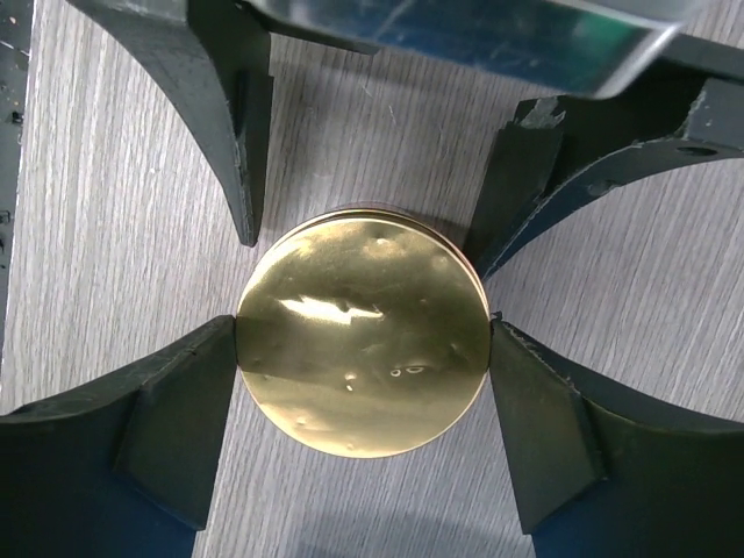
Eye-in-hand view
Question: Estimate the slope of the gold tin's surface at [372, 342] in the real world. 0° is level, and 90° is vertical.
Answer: 1 degree

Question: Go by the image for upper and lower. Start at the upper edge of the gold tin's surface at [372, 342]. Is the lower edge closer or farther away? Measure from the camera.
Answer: farther away

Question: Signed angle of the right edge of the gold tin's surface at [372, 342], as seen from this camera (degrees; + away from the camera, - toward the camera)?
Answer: 0

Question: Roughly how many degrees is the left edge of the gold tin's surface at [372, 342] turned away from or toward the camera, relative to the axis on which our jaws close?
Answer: 0 degrees

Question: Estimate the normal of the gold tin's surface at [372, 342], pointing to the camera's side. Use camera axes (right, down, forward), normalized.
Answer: x=0.00, y=0.21, z=-0.98

